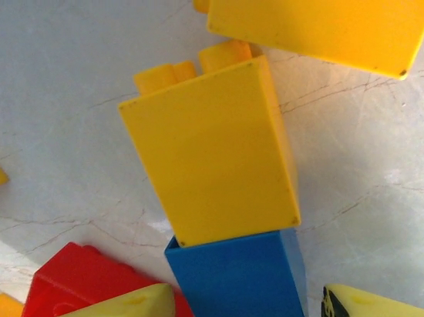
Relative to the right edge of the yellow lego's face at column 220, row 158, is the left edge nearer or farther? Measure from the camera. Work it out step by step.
Normal (right, down, forward): x=-0.20, y=0.34, z=-0.92
Result: farther
